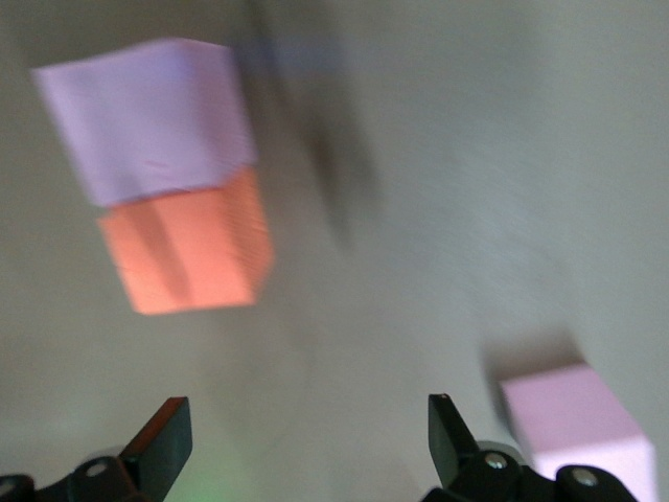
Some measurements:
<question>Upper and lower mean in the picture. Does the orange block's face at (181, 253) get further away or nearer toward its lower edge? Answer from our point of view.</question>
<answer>Further away.</answer>
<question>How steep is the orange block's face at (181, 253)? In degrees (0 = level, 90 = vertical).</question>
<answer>4 degrees.</answer>
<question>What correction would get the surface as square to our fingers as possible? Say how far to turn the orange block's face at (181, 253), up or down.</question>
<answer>Turn it up by 15 degrees.</answer>
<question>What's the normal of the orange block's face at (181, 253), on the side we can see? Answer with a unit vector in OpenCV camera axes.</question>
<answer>[-0.01, 0.37, -0.93]</answer>
